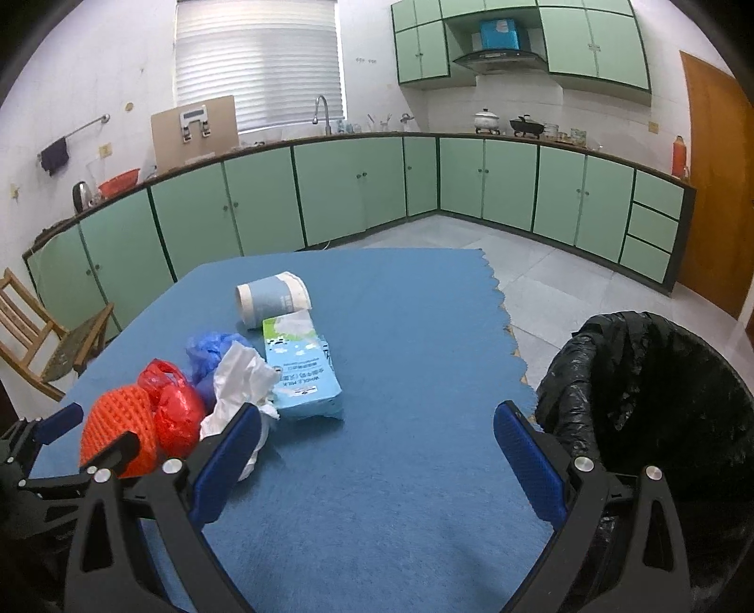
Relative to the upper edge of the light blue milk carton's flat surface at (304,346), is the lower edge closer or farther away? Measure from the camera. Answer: Closer.
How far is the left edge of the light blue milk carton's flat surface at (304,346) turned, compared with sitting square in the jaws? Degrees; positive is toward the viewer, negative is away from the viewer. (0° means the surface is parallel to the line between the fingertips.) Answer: 3
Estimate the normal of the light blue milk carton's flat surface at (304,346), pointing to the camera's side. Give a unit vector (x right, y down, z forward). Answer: (0.05, -0.87, -0.48)
